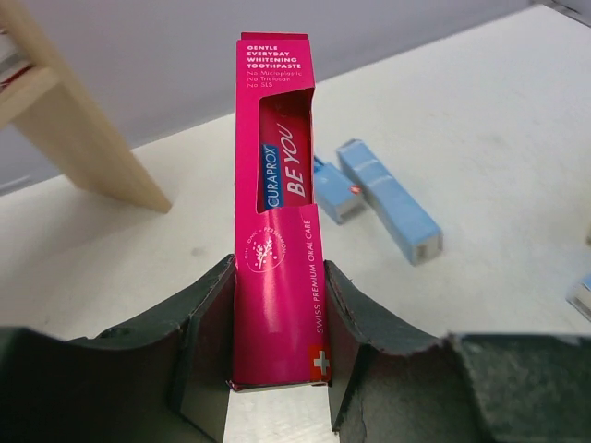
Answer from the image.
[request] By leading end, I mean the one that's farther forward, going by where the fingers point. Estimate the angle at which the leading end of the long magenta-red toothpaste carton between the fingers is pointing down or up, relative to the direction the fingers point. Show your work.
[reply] Ends: upper (272,33); lower (281,388)
Axis, lower to upper (right, down, forward): x=-0.05, y=-0.88, z=0.48
Fingers: x=0.01, y=-0.77, z=0.64
Result: Up by 11°
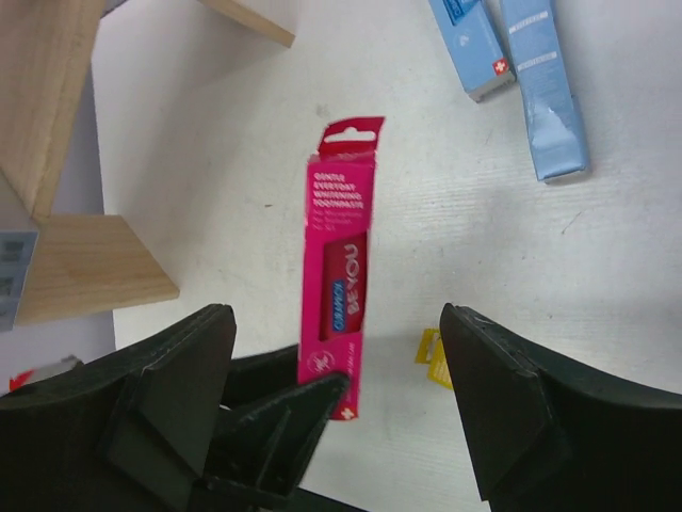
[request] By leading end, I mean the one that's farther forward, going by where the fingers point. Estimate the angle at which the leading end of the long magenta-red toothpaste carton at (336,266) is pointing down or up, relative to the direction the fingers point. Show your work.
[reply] Ends: upper (346,115); lower (326,419)
Axis, lower to upper (right, down, forward): x=0.06, y=-0.96, z=-0.28
Fingers: x=0.00, y=-0.76, z=0.64
Result: Up by 57°
